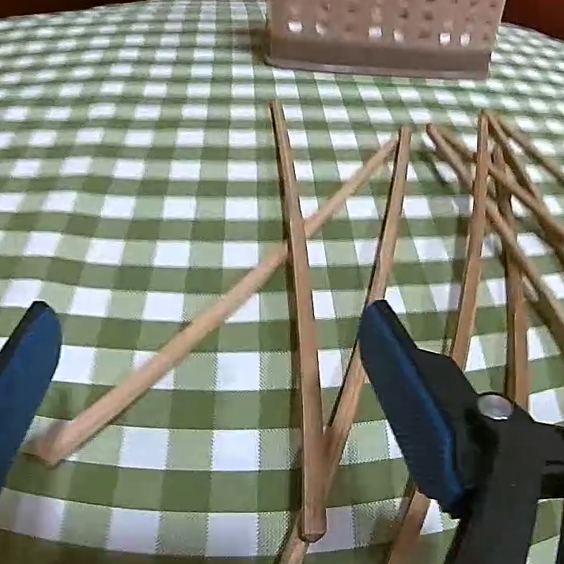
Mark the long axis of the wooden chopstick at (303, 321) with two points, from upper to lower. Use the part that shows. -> (278, 98) and (316, 541)
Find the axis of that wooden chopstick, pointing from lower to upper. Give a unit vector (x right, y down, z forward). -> [-0.05, -0.78, 0.63]
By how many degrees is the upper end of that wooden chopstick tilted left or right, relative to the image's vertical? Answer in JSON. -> {"direction": "left", "degrees": 5}
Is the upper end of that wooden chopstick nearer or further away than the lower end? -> further away
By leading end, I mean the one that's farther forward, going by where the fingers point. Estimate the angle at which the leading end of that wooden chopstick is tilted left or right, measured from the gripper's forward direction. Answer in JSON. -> {"direction": "right", "degrees": 3}
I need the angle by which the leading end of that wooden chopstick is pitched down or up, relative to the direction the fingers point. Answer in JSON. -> {"direction": "up", "degrees": 24}
